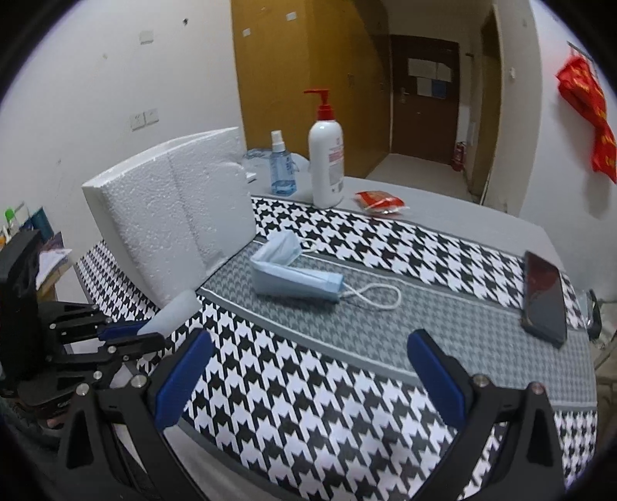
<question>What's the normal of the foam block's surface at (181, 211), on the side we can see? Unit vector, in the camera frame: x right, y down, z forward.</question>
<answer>x=0.87, y=0.25, z=-0.42</answer>
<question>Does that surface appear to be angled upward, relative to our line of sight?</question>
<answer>no</answer>
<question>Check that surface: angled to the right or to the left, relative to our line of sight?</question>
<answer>to the right</answer>
